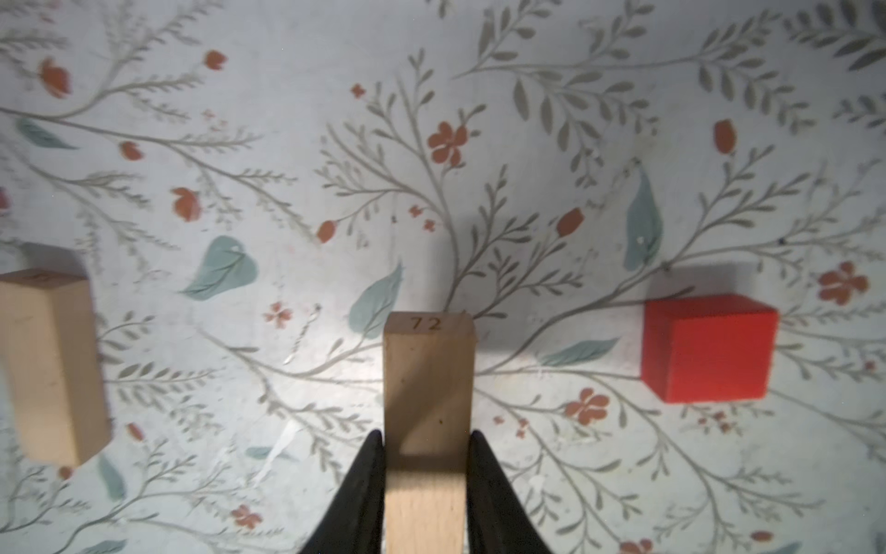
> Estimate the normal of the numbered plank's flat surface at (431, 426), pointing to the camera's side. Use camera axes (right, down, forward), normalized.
x=0.02, y=0.23, z=-0.97
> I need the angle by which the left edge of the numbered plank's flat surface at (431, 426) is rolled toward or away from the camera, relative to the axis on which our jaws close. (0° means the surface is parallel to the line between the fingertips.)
2 degrees away
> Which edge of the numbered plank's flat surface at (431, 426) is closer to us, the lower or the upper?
upper
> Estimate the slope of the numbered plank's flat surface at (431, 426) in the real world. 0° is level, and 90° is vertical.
4 degrees
